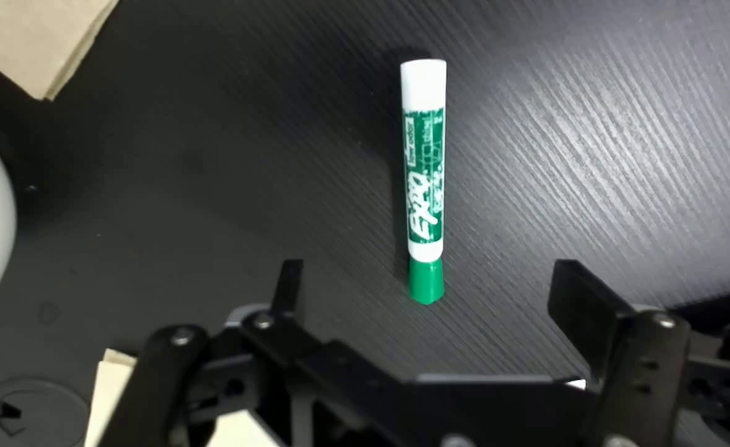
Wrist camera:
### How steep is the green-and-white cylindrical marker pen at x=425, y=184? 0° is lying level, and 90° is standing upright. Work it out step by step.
Ends: upper x=426, y=59; lower x=424, y=303
Axis, lower to upper (right, down, forward): (-0.06, -0.88, -0.48)
Up: (0.06, 0.46, -0.88)
Result: 1°.

